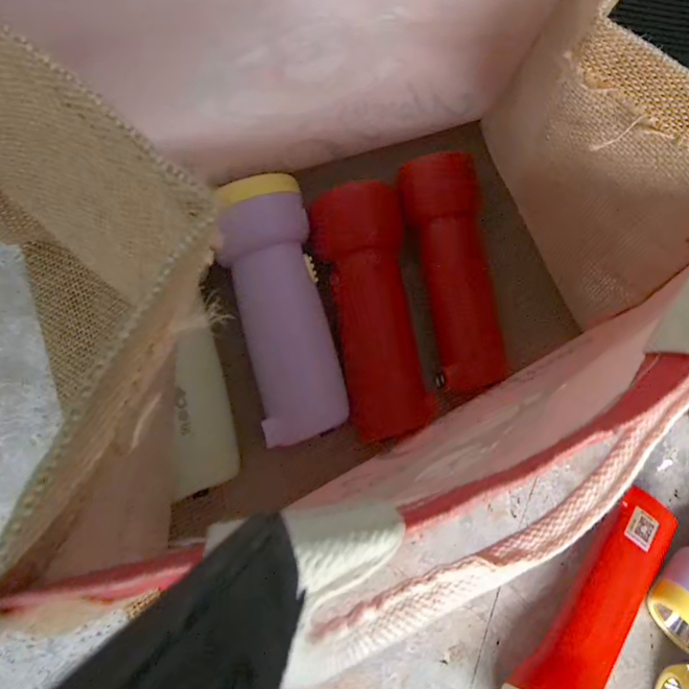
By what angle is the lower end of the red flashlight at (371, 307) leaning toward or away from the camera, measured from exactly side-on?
toward the camera by 2 degrees

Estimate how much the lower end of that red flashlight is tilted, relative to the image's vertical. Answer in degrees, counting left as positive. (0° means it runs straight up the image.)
-9

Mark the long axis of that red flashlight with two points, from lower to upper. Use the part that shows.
(392, 439) and (351, 182)

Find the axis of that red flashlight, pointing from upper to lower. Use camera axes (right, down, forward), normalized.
[0.20, 0.98, 0.00]

